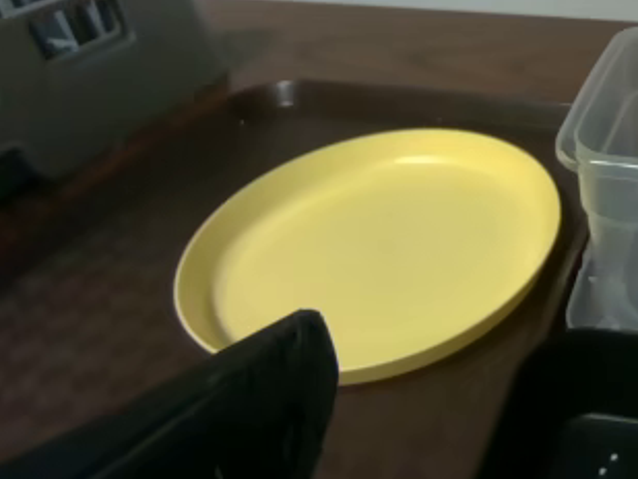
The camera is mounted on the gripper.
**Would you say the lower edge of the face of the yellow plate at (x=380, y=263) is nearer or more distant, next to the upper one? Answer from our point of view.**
Nearer

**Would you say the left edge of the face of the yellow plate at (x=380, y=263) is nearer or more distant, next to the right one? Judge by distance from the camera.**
More distant

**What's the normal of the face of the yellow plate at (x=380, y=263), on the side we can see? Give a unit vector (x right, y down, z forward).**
x=-0.28, y=-0.75, z=-0.59

